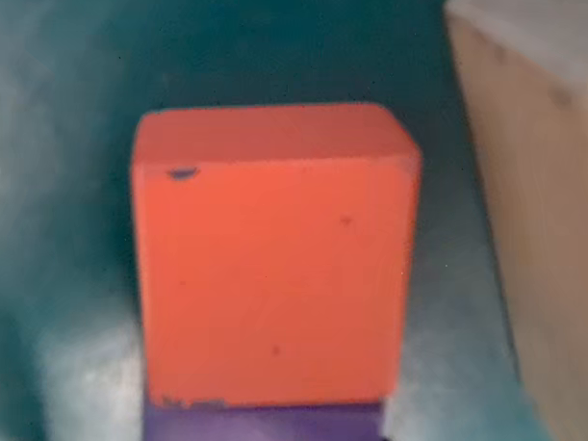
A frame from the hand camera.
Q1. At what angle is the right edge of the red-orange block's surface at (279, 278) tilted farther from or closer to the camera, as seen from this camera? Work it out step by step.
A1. Normal (right, down, forward): (0.10, 0.49, -0.87)
Result: 5 degrees farther.

